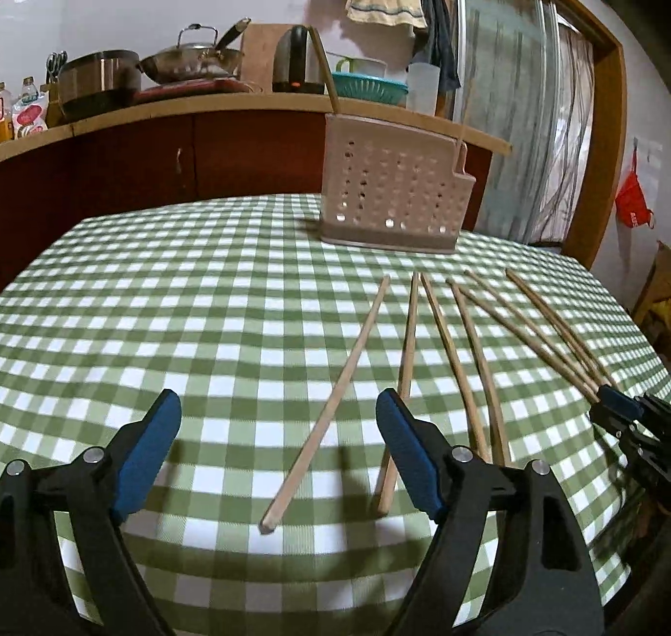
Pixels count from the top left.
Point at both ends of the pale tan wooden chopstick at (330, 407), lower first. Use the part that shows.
(262, 532) and (387, 275)
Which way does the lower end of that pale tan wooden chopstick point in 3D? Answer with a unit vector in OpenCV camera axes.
[-0.33, 0.56, -0.76]
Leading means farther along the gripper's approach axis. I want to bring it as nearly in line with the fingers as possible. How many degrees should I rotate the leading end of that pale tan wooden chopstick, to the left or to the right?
turn it 30 deg to the left
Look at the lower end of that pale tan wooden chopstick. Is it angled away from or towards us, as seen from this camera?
towards us
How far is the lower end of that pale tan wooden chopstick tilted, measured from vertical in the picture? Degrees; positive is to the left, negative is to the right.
26
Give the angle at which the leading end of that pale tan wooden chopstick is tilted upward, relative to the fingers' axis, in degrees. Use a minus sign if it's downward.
24
